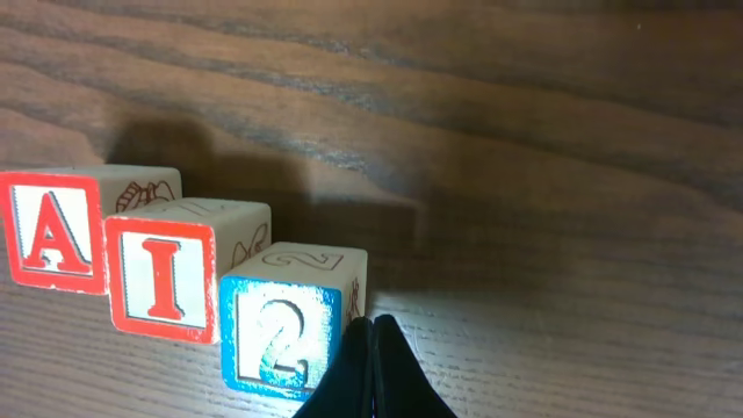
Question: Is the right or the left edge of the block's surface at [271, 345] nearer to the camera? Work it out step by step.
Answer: Normal (right, down, forward): [-0.18, 0.10, -0.98]
Result: the right edge

